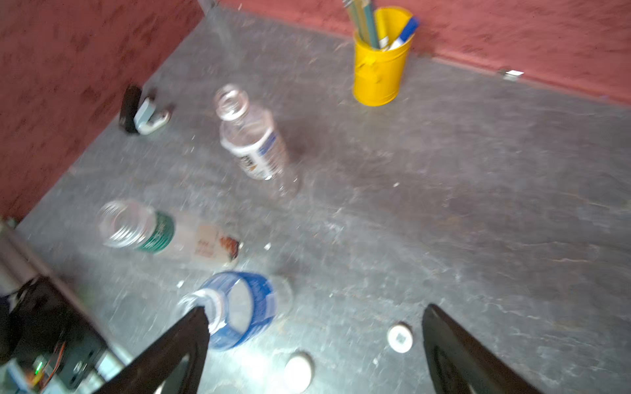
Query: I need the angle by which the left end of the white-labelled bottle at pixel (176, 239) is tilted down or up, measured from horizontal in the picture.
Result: 17° up
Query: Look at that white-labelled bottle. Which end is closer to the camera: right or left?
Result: the left end
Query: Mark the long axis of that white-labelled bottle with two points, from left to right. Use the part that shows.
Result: (97, 214) and (238, 258)
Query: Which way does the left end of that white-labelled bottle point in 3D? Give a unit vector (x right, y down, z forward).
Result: [-0.27, -0.39, -0.88]
